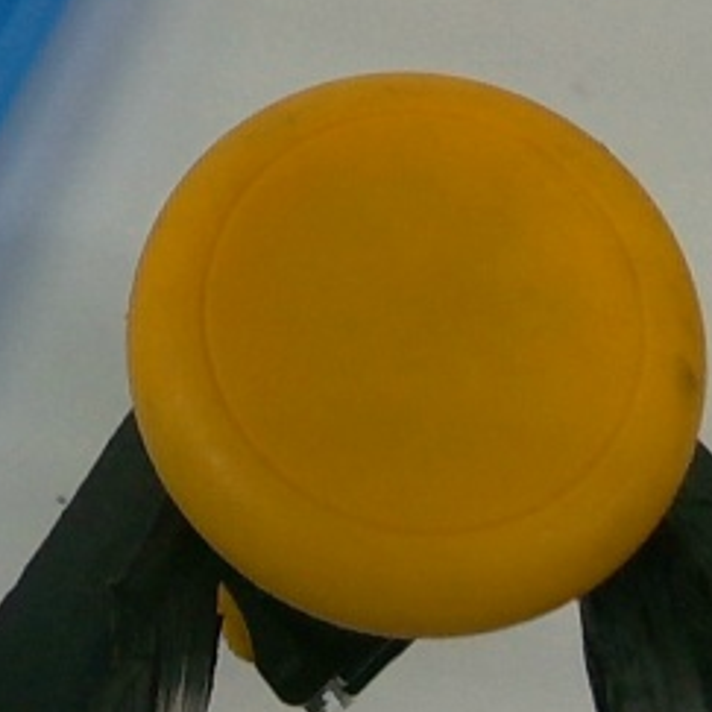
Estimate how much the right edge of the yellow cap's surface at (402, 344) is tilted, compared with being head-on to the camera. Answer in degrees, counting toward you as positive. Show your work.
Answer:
Normal (right, down, forward): (0.08, -0.31, -0.95)
Result: -7
